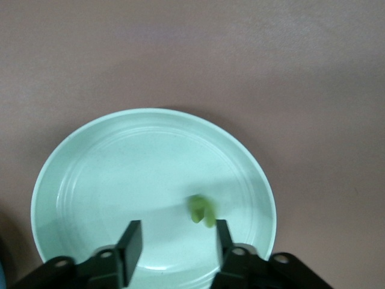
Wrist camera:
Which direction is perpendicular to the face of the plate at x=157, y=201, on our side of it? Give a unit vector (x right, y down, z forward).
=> (0.00, 0.24, -0.97)
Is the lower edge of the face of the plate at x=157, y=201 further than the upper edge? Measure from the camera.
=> yes
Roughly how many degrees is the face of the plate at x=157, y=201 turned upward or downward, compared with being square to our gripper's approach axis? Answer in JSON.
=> {"direction": "down", "degrees": 8}
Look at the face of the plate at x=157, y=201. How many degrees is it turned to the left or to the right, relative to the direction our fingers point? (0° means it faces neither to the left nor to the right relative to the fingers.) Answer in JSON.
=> {"direction": "none", "degrees": 0}
